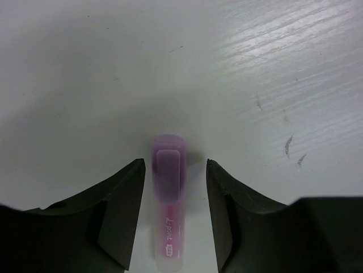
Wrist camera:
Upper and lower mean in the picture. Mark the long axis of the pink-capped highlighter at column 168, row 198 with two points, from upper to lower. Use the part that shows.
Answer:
column 167, row 135 and column 169, row 272
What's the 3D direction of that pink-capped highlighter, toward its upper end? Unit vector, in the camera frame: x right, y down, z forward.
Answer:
x=0.02, y=-0.88, z=-0.47
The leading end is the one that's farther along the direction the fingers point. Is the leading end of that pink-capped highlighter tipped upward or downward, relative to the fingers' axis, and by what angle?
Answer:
68 degrees up.
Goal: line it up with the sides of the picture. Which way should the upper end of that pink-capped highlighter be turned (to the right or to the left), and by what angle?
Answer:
Turn it 1 degree right.
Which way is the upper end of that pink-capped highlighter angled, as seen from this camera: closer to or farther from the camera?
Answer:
Closer.
